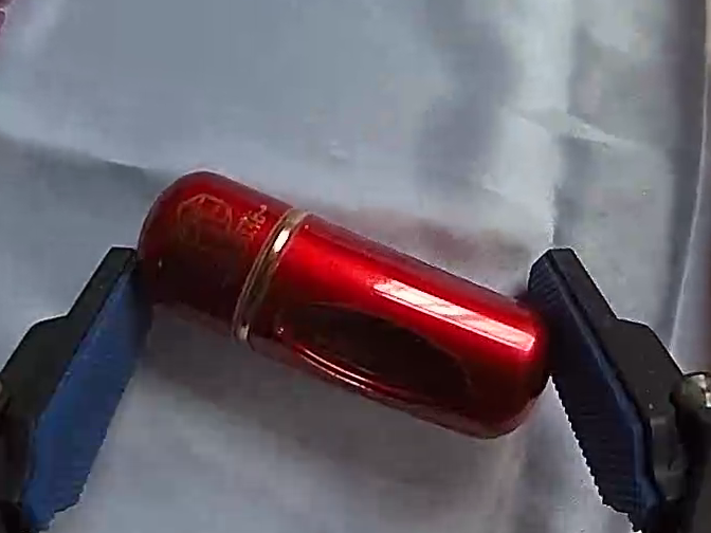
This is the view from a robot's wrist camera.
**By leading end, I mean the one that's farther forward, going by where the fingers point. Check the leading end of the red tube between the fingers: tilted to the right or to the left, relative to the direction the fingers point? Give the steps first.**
Ends: left 150,209; right 540,391
Axis, right to left (right, down, forward): [-0.90, -0.42, 0.07]
Fingers: [-0.02, -0.51, 0.86]
Result: To the left

